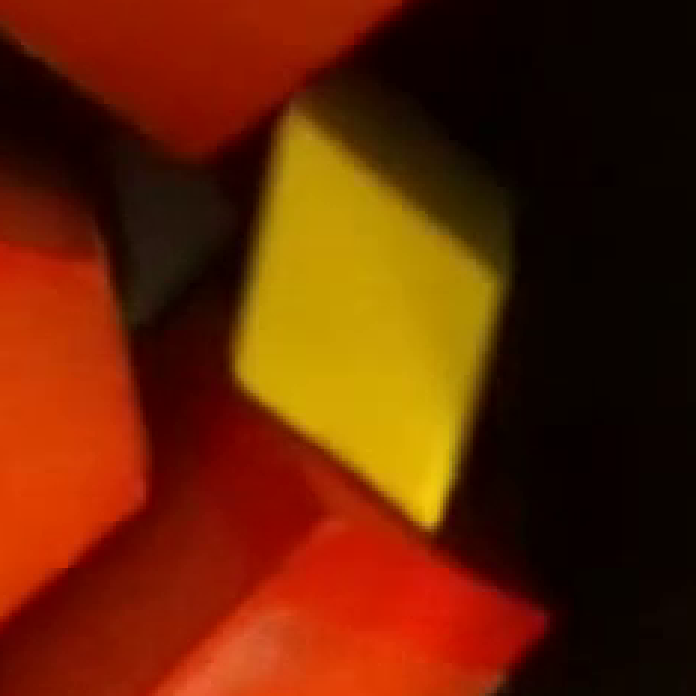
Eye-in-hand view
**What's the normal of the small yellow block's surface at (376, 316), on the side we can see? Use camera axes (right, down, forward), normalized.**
(0.51, -0.10, -0.86)

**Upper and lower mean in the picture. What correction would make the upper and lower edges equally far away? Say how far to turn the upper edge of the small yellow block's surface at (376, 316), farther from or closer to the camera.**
Turn it closer to the camera by 8°

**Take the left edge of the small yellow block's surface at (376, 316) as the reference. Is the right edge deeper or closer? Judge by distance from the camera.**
Deeper

